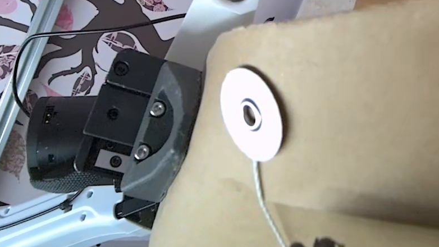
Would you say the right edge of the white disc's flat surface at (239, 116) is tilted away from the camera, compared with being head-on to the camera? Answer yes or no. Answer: No
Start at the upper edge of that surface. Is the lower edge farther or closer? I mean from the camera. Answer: Farther
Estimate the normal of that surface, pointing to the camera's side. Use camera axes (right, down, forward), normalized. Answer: [-0.68, 0.47, -0.56]
